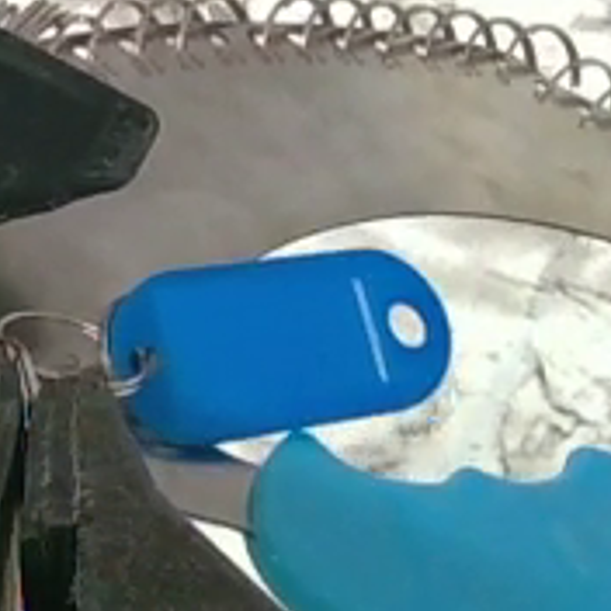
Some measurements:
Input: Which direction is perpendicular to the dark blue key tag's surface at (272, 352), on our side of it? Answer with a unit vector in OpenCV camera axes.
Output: x=0.28, y=-0.27, z=-0.92
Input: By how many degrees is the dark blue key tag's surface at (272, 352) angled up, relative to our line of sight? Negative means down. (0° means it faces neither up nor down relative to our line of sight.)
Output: 14
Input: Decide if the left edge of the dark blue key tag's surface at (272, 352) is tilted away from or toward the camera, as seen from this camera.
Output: toward the camera
